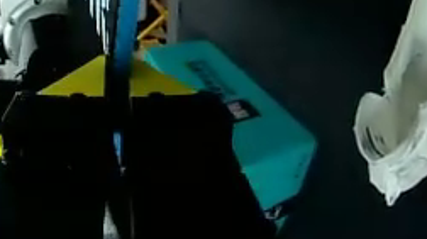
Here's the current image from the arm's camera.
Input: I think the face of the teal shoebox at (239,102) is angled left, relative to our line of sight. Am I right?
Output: Nope.
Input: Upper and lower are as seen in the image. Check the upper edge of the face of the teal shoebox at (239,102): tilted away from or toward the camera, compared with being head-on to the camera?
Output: Away from the camera.
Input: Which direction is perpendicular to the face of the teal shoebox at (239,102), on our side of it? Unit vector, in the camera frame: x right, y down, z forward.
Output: (0.09, -0.78, -0.62)
